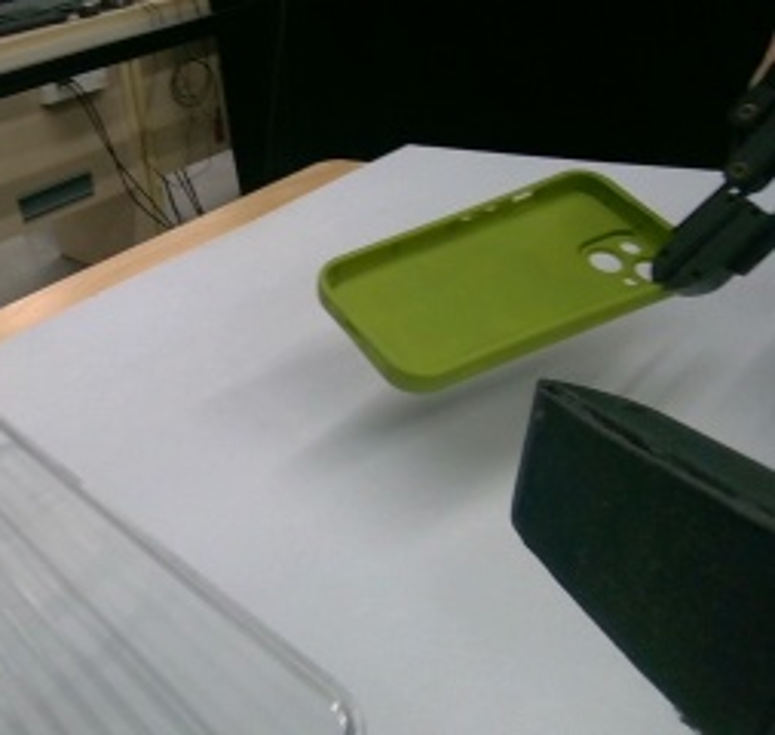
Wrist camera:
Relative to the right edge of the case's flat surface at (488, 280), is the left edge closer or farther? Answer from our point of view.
closer
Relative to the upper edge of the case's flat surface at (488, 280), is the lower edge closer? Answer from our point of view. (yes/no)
yes
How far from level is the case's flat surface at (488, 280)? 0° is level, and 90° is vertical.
22°
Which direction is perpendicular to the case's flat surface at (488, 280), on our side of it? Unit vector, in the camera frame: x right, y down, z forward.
x=0.18, y=-0.61, z=-0.77
